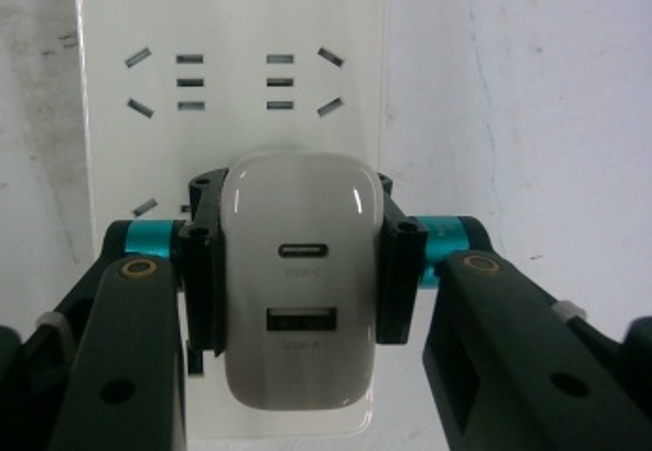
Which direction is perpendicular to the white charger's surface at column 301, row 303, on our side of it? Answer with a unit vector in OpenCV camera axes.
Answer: [0.17, 0.18, -0.97]
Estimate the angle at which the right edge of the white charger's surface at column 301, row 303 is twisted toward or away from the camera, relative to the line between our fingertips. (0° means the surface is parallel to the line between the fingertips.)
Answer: 0°
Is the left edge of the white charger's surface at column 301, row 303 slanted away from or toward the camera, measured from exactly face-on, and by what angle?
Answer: 7° toward the camera
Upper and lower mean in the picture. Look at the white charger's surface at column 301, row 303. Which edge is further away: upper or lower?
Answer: the lower edge
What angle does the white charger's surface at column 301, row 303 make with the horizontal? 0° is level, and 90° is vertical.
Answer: 2°
